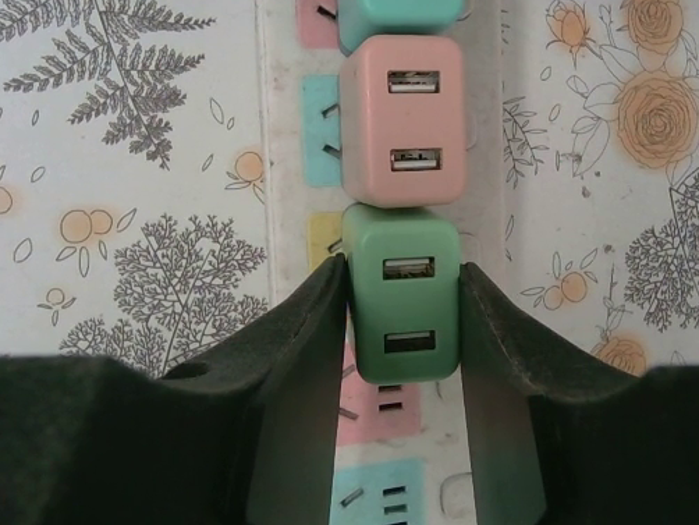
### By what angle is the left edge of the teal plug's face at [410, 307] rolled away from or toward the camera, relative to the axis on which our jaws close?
12° toward.

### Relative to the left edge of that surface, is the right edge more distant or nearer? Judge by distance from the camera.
More distant.

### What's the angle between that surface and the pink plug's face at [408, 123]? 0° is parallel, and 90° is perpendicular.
2°.

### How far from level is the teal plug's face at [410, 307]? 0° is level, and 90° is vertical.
1°.

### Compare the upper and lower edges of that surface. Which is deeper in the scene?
Lower.

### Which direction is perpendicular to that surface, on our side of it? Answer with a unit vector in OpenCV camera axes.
(0.11, 0.20, -0.97)

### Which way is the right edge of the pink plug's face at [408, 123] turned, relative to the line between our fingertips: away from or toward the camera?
Away.

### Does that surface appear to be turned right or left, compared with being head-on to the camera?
Right.

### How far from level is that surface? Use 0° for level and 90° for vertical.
1°.

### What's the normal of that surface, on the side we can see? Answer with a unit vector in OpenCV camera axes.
(0.13, 0.17, -0.98)

